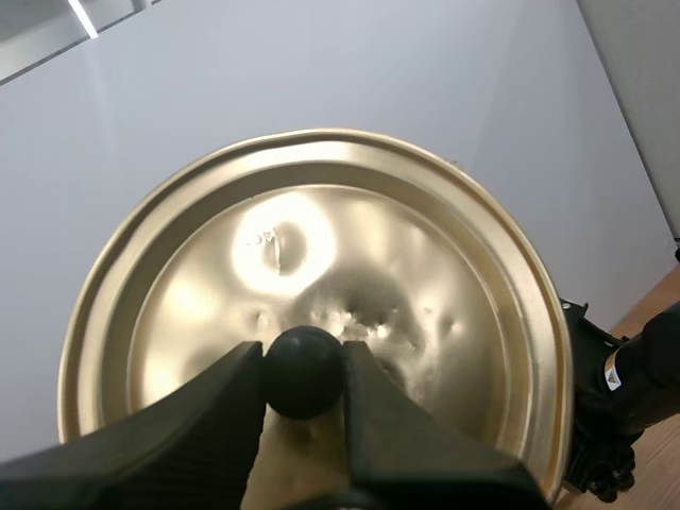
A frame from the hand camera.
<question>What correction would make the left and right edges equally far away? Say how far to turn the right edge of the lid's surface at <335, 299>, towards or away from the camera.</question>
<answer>Turn it away from the camera by 5 degrees.</answer>
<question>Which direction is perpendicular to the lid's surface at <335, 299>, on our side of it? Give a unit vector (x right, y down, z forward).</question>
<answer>(-0.08, -0.16, -0.98)</answer>
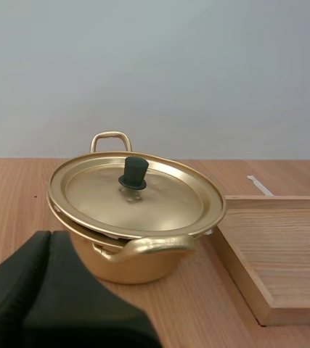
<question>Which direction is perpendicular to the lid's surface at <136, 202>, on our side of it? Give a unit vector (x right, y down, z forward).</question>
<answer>(0.14, -0.88, -0.46)</answer>
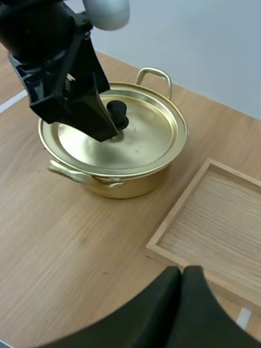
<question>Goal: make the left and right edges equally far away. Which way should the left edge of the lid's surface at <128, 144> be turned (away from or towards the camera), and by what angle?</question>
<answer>Turn it towards the camera by 5 degrees.</answer>
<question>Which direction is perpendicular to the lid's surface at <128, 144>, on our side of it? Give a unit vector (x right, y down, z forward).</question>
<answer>(-0.06, -0.66, -0.75)</answer>
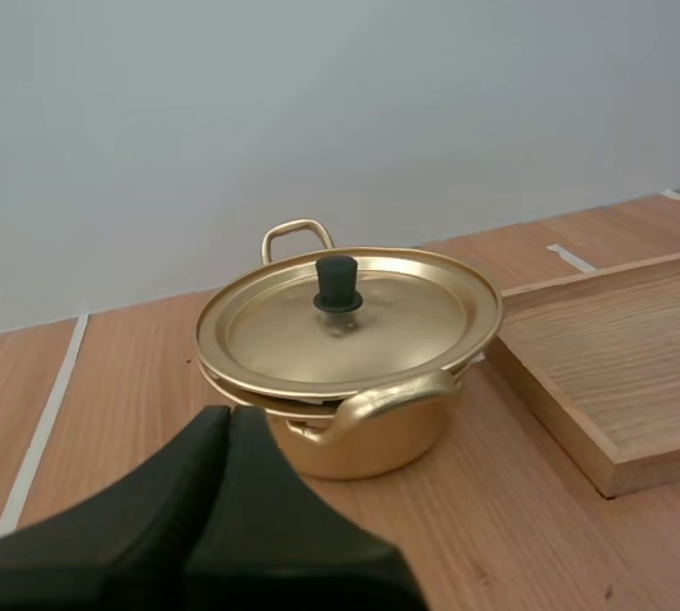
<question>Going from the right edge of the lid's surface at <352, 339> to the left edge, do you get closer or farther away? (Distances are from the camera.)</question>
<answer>Farther away.</answer>
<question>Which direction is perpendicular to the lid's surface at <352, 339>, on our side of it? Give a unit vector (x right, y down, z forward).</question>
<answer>(-0.11, -0.86, -0.51)</answer>
